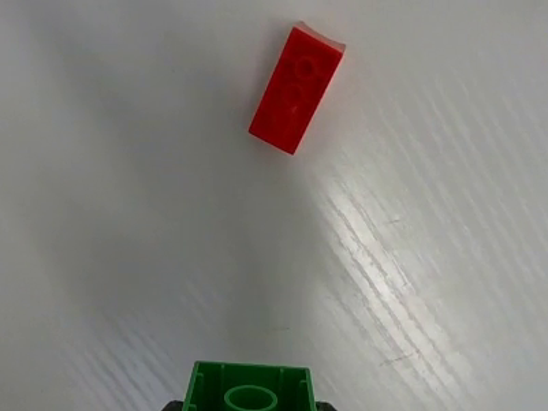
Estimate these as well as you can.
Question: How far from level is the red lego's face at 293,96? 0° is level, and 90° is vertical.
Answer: 17 degrees

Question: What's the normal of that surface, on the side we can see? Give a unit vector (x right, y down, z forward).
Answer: (-0.14, 0.29, -0.95)

